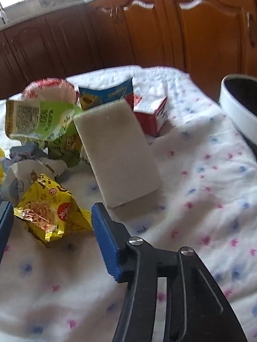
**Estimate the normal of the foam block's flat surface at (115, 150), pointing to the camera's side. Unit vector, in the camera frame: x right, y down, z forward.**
[0.18, -0.02, -0.98]

